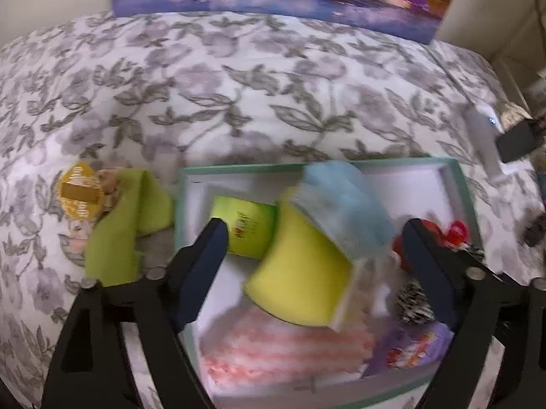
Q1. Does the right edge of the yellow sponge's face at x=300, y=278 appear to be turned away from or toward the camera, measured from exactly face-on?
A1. Away

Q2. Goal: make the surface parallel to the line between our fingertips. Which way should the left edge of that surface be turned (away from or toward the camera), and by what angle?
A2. Turn it away from the camera by 25°

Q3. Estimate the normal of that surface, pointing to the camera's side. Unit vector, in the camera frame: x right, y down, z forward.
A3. (0.30, -0.35, -0.89)

